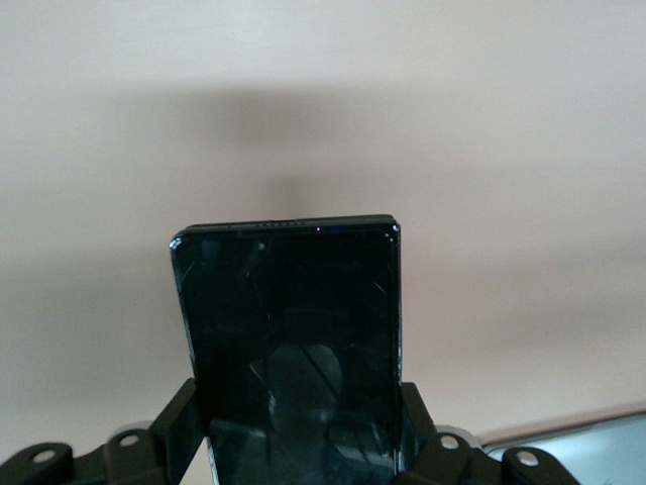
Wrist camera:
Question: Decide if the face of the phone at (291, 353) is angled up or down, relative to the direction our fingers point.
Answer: Down.

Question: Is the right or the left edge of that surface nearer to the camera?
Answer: Right.

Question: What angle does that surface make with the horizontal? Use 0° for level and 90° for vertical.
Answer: 17 degrees.

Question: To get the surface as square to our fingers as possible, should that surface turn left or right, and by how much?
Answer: Turn it right by 5 degrees.

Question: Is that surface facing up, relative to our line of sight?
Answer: No.

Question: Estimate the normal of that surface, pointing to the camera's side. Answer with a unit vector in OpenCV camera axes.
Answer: x=-0.09, y=0.25, z=-0.96

